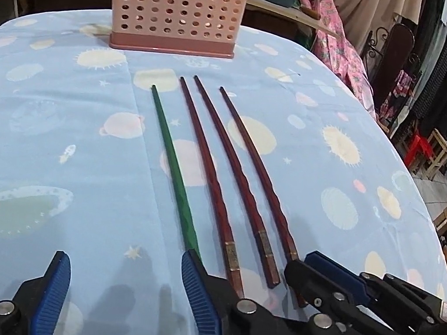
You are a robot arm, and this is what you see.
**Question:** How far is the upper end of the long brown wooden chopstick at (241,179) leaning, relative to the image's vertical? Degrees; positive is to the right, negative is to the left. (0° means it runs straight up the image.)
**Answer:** -21

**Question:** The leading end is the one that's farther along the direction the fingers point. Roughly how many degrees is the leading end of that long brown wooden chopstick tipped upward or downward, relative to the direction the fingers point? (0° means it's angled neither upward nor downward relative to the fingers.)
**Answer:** upward by 38°

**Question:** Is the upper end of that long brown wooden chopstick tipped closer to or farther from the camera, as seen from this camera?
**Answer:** farther from the camera

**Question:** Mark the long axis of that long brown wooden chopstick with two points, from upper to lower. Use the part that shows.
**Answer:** (194,76) and (275,287)

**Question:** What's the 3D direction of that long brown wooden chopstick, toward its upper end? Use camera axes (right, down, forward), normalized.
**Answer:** x=-0.28, y=-0.76, z=0.59

